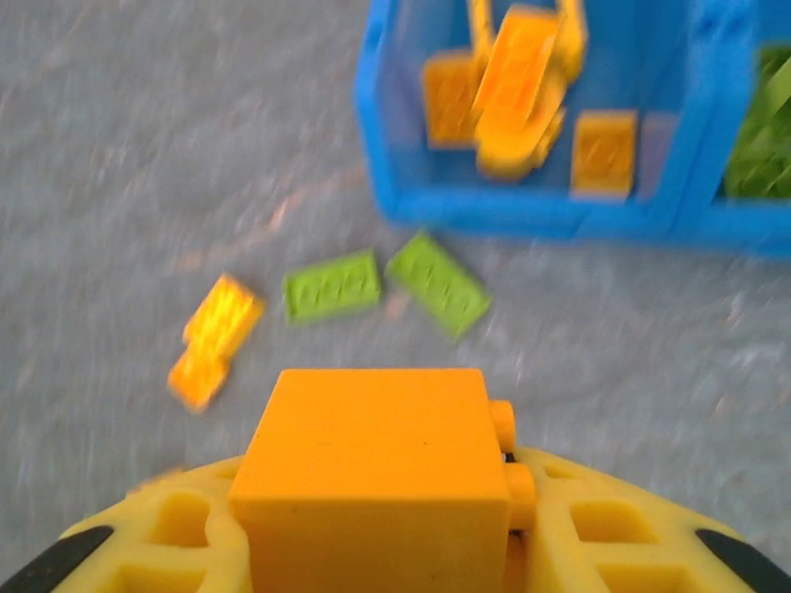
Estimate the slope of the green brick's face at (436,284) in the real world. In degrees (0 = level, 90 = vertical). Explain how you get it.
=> Normal (right, down, forward): x=-0.28, y=-0.10, z=-0.95
Up: x=-0.25, y=-0.20, z=-0.95
Result: 6°
